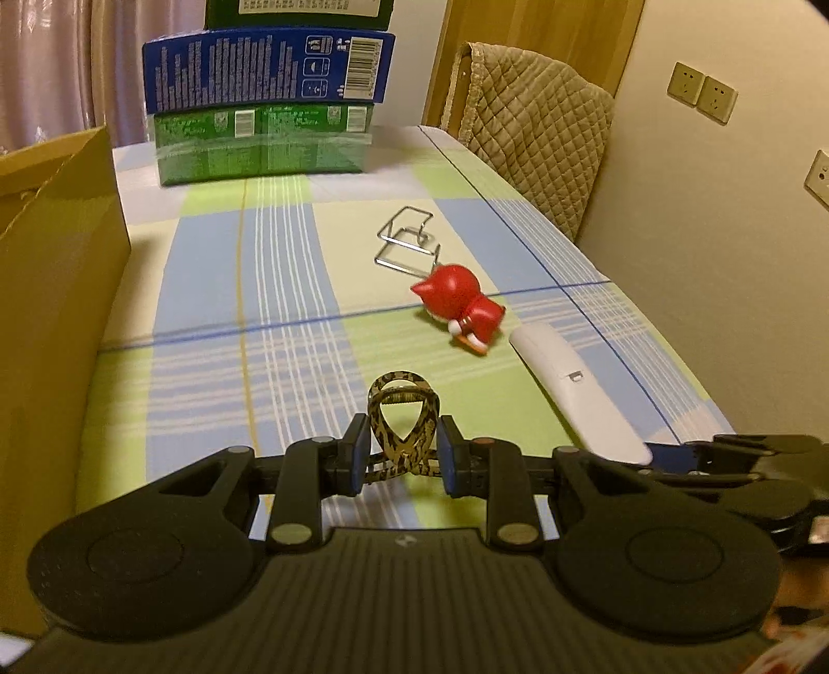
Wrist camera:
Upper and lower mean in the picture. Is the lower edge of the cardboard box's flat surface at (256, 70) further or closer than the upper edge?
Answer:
Further.
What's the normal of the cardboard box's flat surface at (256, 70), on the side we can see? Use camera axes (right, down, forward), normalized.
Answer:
x=0.32, y=0.74, z=-0.59
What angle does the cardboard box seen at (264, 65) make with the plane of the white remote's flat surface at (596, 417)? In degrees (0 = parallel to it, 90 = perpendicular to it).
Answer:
7°.
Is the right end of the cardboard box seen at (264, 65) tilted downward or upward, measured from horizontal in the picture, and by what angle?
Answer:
2° up.
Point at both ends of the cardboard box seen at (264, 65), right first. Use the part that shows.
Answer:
(389, 69) and (141, 80)
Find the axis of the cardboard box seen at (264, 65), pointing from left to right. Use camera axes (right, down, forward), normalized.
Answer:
x=0.92, y=-0.12, z=0.36
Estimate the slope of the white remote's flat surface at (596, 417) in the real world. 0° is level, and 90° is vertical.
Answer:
9°.
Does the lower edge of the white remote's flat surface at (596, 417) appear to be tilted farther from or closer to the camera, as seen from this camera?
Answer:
Closer.
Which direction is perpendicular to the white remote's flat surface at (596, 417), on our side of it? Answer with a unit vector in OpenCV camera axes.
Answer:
x=0.04, y=-0.73, z=-0.68
